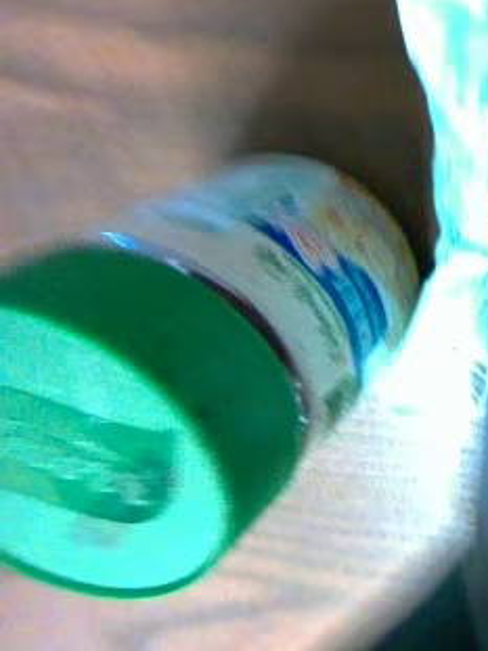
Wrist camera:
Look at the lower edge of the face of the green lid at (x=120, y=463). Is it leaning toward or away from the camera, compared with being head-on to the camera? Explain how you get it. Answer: Normal (right, down, forward): [-0.55, 0.47, -0.69]
Result: Away from the camera
